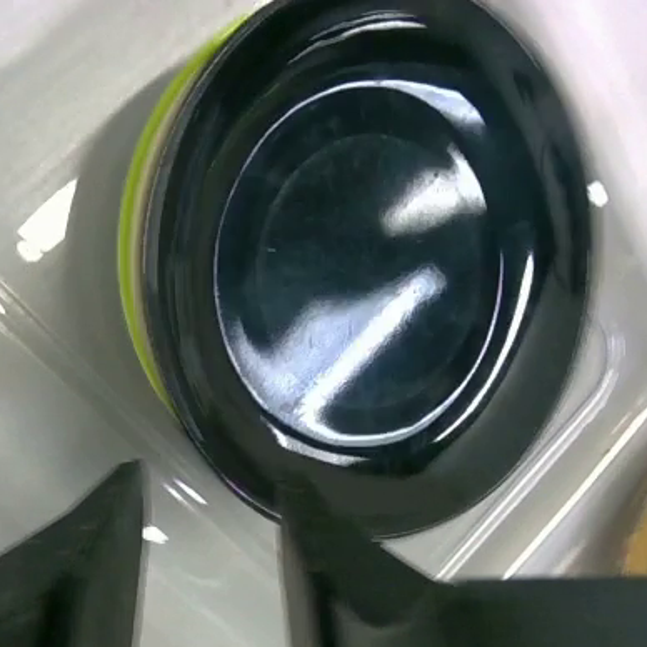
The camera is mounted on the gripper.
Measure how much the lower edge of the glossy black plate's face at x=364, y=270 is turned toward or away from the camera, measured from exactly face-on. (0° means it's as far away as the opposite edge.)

6 degrees away

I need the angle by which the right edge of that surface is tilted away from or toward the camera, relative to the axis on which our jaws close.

23 degrees away

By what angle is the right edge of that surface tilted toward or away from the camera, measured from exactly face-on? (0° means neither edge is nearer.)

33 degrees away

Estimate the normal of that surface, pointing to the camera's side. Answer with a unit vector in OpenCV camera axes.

[0.50, 0.15, -0.85]

